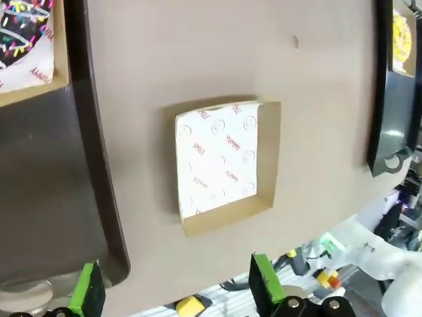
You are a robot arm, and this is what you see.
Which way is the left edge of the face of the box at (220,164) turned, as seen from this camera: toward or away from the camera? Toward.
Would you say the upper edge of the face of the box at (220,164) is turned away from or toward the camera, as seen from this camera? Toward.
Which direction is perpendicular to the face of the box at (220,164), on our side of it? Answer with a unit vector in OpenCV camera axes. x=0.50, y=0.34, z=-0.80
